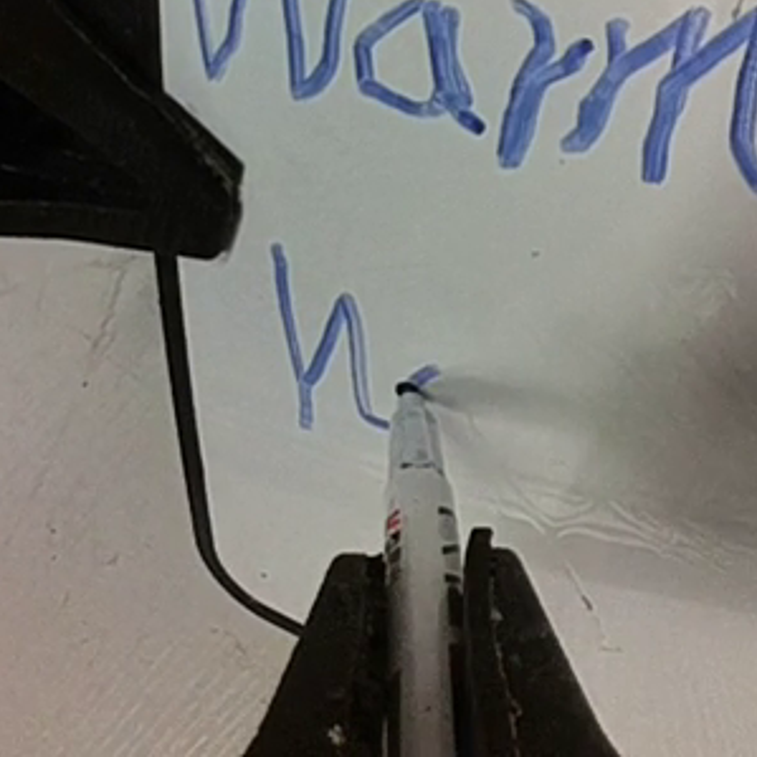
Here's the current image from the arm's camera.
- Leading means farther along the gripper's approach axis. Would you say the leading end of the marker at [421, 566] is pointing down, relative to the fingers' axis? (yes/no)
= yes
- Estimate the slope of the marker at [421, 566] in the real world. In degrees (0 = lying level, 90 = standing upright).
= 42 degrees
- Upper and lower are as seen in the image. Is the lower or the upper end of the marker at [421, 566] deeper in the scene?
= the upper end
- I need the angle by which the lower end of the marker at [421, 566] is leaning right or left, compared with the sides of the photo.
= 1 degree right
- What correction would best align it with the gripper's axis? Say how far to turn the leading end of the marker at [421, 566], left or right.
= turn it 1 degree right
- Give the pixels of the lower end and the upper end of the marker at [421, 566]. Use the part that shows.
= [426, 756] and [416, 376]
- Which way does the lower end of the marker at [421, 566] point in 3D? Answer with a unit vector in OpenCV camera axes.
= (-0.03, 0.39, -0.92)
